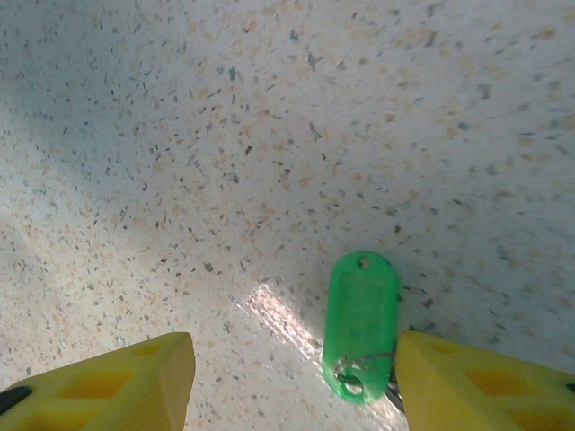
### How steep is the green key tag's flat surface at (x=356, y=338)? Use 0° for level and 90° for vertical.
6 degrees

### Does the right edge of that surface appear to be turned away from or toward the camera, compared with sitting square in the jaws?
toward

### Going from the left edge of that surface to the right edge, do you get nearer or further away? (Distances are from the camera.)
nearer

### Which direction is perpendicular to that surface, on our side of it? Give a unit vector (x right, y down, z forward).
(-0.40, -0.07, -0.91)

